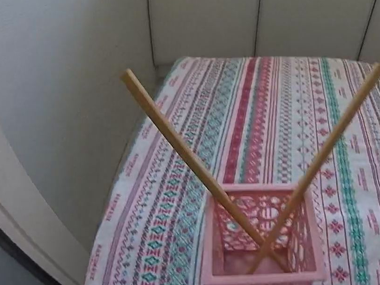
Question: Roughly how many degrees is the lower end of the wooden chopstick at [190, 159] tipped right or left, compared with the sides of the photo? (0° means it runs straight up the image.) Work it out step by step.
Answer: Ends: lower [263, 244]; upper [124, 72]
Result: 39 deg right.

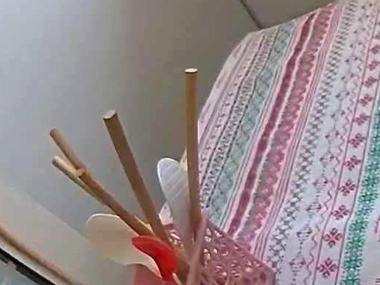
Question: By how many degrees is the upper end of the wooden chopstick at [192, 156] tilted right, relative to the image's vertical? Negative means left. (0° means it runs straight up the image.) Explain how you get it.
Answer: Ends: upper [191, 68]; lower [198, 244]
Result: -2

